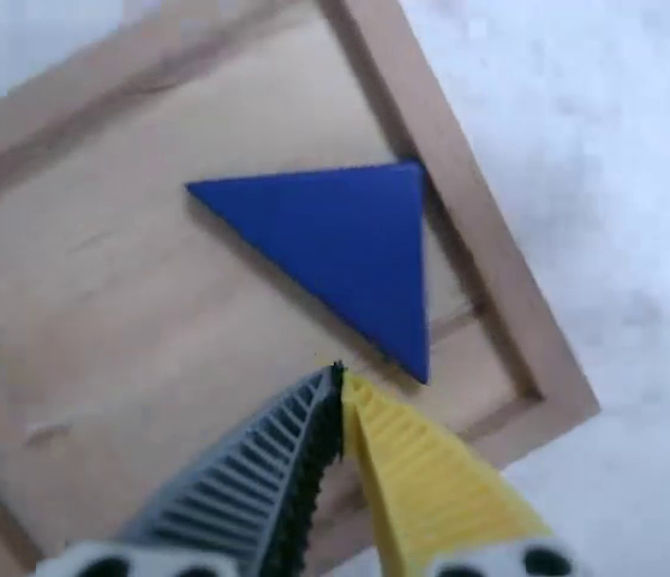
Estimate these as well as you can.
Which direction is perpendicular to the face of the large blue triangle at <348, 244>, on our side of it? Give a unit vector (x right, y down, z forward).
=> [0.00, 0.15, -0.99]
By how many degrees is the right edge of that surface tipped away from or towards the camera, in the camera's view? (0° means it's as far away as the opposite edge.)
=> away from the camera by 2°
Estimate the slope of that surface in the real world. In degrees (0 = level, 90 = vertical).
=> 1°
